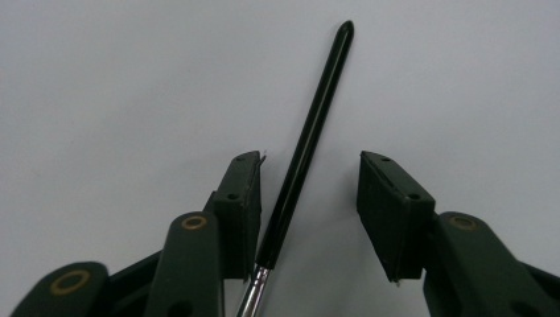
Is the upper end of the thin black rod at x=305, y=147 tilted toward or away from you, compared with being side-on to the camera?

away

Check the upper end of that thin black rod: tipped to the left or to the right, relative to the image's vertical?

right

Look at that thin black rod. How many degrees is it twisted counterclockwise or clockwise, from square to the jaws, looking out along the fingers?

22° CW

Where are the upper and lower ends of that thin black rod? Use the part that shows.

x=350, y=21 and x=263, y=267

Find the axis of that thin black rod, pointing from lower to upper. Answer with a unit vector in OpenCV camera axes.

[0.34, -0.93, 0.13]

